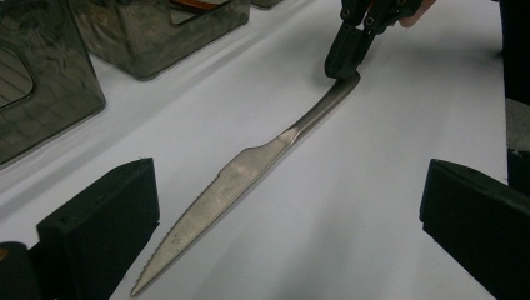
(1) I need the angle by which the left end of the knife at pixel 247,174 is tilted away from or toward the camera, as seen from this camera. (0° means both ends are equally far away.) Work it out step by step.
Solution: Ends: left 122,285; right 359,74
Axis, right to left (right, down, forward): (-0.64, 0.55, -0.54)
Result: 37° toward the camera
